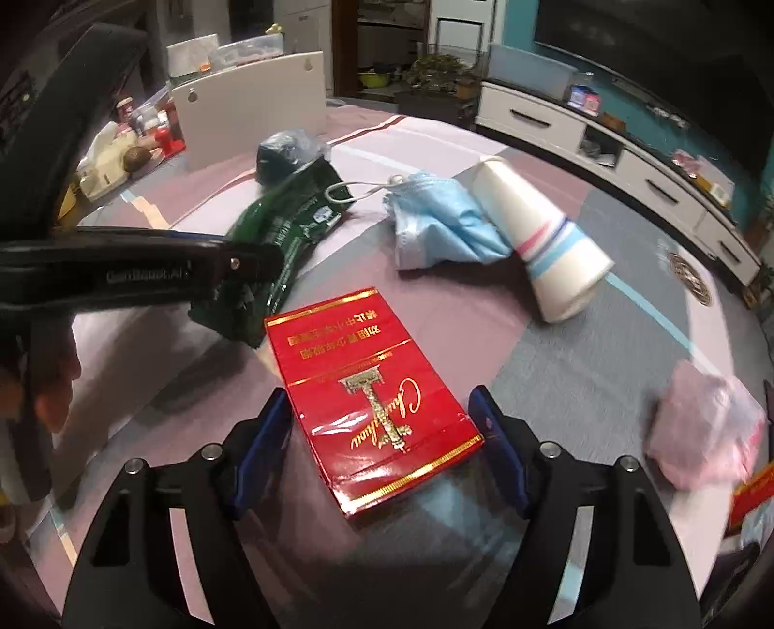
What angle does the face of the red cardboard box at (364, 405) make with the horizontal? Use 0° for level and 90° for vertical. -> 5°
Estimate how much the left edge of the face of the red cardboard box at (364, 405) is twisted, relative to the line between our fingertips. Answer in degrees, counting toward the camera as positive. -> 2
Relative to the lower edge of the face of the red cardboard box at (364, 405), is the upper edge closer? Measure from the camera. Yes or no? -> No
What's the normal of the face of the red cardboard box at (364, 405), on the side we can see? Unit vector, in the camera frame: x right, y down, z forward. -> (0.05, -0.66, -0.75)
